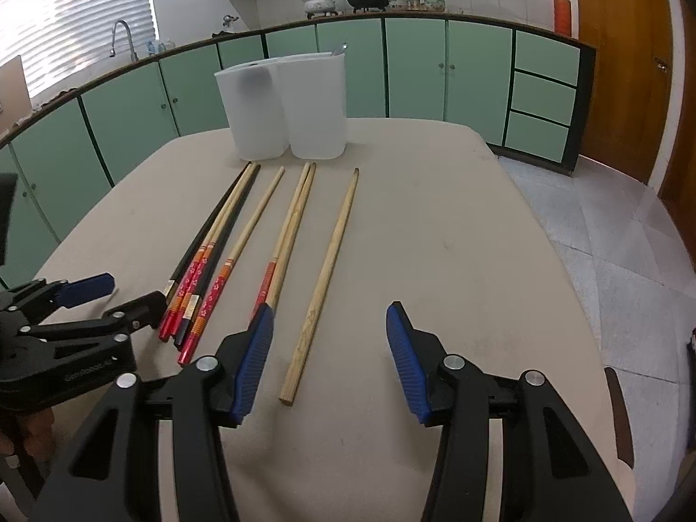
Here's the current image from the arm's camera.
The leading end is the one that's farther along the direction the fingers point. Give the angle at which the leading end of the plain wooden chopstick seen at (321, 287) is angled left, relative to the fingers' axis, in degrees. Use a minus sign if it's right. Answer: -14
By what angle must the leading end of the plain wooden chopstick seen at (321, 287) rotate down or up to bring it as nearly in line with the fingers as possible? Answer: turn it 27° down
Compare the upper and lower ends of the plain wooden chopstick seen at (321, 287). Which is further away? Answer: upper
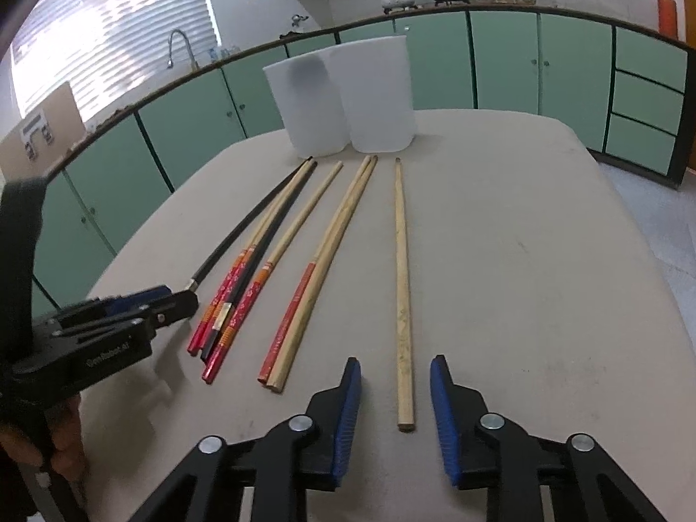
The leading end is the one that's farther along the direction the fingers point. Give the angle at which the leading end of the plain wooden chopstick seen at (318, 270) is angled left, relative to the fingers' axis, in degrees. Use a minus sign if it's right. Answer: -10
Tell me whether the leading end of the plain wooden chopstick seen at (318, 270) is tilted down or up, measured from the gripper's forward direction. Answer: up
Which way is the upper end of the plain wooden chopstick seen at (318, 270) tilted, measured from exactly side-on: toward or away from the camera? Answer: away
